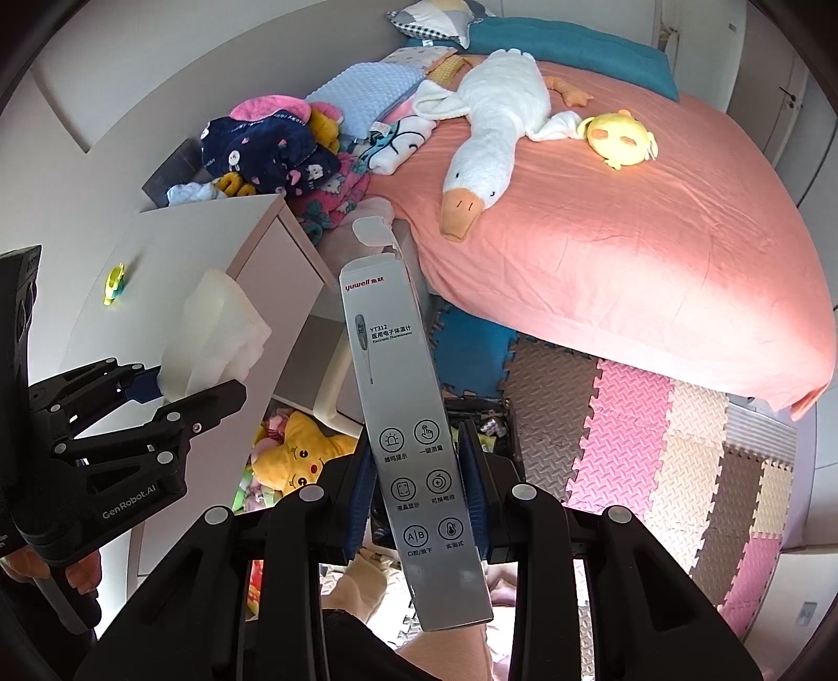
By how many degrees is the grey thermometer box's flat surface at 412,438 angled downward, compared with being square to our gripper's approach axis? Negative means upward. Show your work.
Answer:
Normal (right, down, forward): (-0.04, -0.31, -0.95)
Fingers: (0.00, -0.22, 0.98)
Result: -31
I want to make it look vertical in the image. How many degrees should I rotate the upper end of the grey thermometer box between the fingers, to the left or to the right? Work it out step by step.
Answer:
Ends: upper 370,256; lower 456,629
Result: Turn it right by 13 deg.
